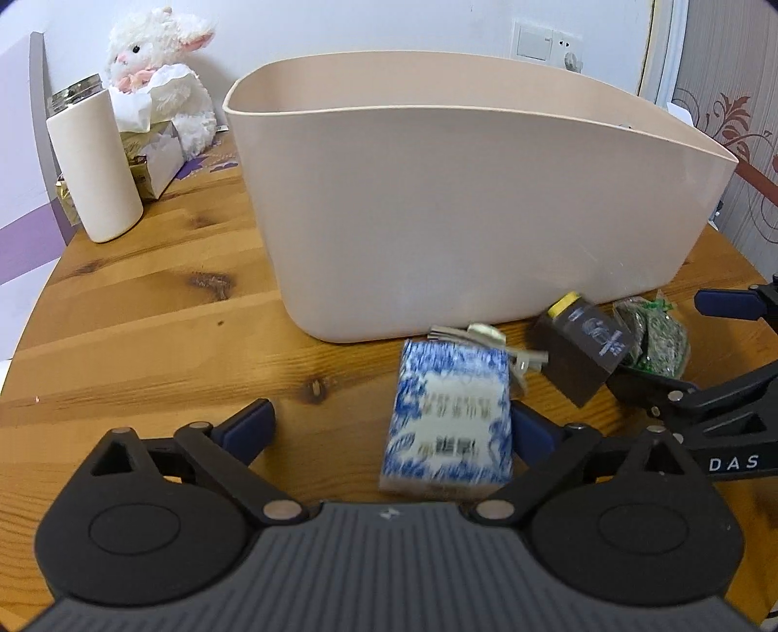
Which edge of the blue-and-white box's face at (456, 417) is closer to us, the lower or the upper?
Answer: lower
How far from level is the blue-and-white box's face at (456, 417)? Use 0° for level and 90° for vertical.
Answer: 8 deg
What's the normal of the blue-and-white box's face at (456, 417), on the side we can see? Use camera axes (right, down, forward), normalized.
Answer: [-0.10, -0.62, -0.78]
